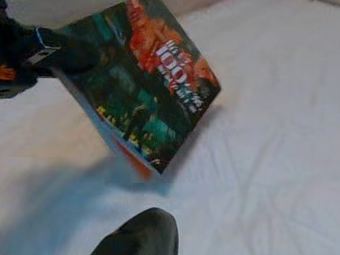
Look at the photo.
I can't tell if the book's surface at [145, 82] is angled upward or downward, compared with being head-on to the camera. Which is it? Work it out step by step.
Normal (right, down, forward): (0.62, -0.30, -0.73)
Result: Up
